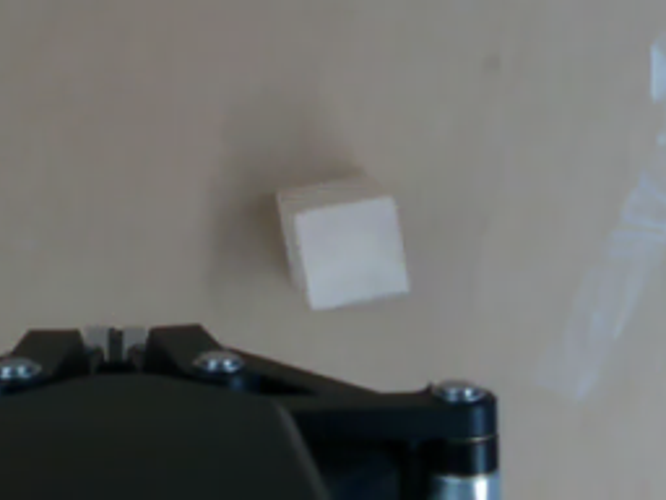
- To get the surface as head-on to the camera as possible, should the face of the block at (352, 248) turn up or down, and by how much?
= turn it 9 degrees up
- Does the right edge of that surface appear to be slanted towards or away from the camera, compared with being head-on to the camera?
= away from the camera
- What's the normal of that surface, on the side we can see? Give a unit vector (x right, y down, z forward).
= x=0.27, y=0.16, z=-0.95
